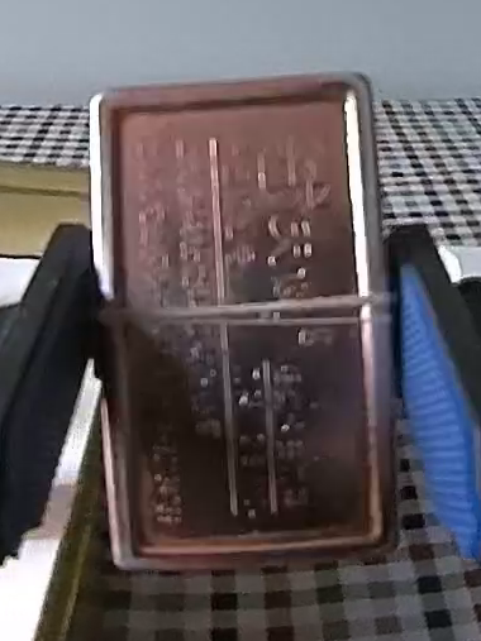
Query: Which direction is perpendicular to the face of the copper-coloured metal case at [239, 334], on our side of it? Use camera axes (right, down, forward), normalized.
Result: (-0.01, 0.05, -1.00)
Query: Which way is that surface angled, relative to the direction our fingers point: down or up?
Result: up
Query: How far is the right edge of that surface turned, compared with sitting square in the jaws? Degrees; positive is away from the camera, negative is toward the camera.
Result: -2
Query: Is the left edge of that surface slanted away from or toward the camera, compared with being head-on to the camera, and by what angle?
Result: away by 1 deg
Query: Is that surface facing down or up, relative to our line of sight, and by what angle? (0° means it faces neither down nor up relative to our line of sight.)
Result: down by 4 deg
